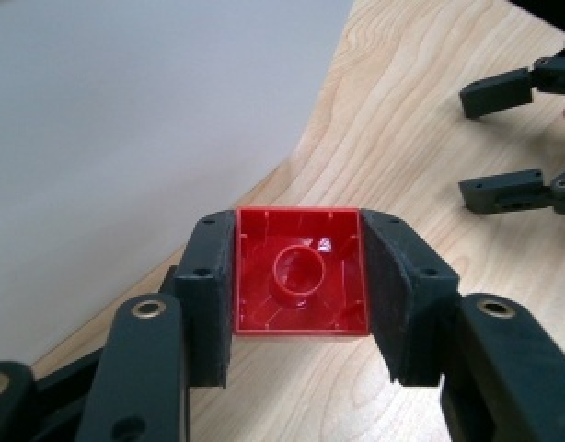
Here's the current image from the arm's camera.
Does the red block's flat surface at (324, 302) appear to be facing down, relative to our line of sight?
nope
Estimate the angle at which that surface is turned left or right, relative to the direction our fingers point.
3° right
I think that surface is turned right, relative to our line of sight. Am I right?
yep
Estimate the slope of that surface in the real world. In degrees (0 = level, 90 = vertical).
7°
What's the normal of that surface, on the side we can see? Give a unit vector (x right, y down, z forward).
[0.09, -0.44, -0.89]
